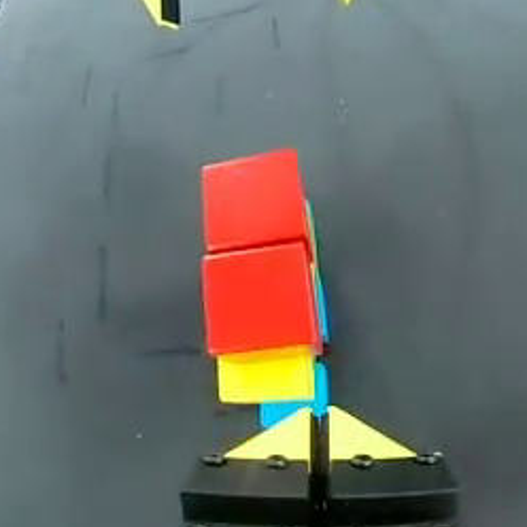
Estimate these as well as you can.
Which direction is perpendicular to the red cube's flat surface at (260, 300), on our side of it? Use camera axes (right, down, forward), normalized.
x=-0.16, y=-0.28, z=-0.95
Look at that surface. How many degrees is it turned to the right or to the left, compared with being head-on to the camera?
To the left by 10°
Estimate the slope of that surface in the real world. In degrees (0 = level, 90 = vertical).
3°
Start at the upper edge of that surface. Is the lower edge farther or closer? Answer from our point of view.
Closer
